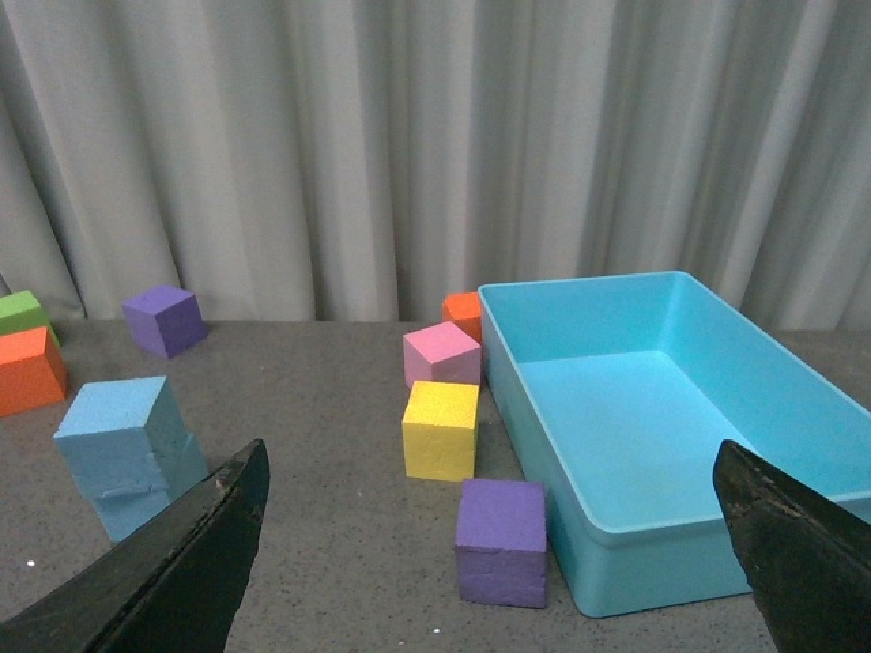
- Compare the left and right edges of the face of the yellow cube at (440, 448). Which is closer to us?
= Right
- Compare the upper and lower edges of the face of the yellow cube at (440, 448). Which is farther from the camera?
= Lower
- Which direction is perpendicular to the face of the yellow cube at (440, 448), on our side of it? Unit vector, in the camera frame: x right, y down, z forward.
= x=-0.15, y=0.55, z=-0.82
